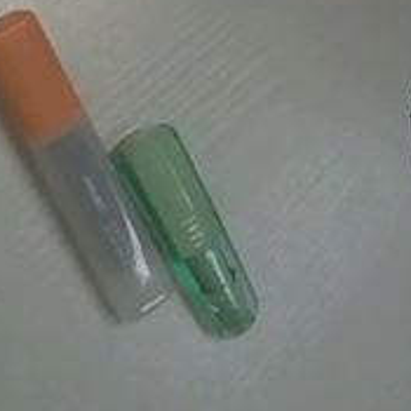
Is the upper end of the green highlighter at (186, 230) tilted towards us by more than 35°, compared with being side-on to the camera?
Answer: no
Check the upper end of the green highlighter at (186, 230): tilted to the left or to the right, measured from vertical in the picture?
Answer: to the left
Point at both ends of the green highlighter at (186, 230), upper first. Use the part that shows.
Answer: (136, 131) and (239, 334)
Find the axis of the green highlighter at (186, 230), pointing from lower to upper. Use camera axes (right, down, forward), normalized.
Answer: (-0.43, -0.84, -0.34)
